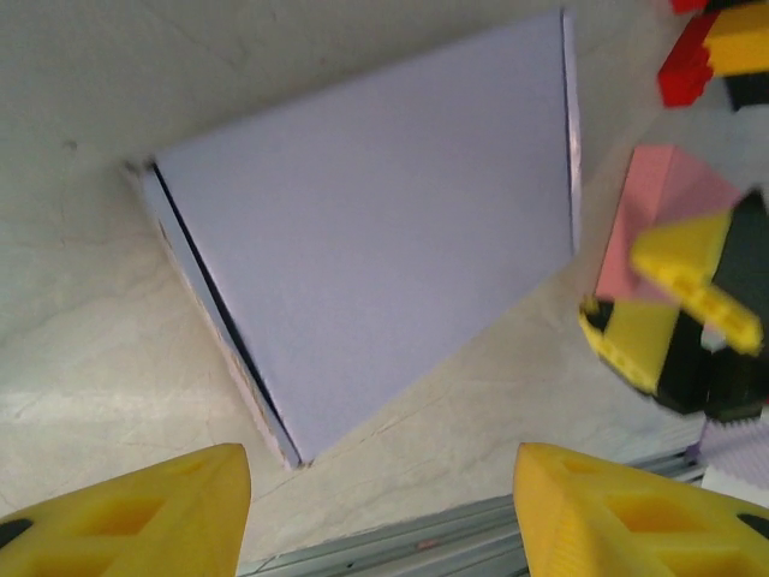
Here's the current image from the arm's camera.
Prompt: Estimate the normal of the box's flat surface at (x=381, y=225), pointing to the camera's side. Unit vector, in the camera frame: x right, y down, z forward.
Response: x=0.62, y=0.25, z=-0.74

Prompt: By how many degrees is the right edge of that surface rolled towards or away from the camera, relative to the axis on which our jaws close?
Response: 38 degrees away from the camera

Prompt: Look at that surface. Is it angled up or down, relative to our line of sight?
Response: Down

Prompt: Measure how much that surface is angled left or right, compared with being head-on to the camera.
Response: 39 degrees right

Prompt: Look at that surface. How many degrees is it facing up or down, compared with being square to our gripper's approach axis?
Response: 7 degrees up

